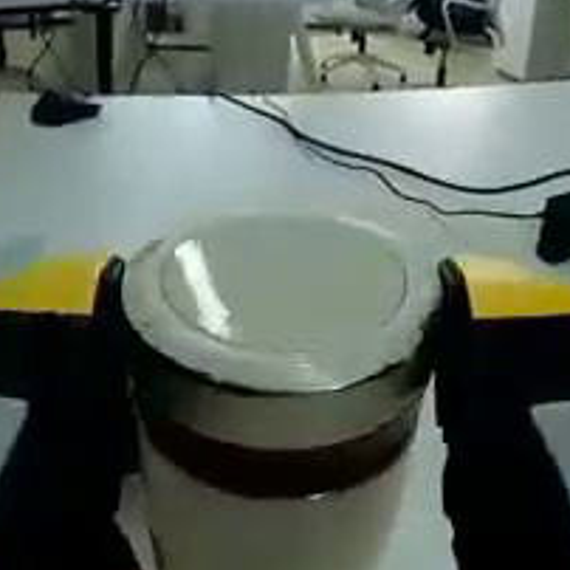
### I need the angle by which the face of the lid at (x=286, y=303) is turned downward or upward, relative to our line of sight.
47° up

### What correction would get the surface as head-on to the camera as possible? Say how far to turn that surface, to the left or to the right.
Turn it 4° left

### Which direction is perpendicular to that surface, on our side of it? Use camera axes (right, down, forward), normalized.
x=0.05, y=-0.75, z=-0.66

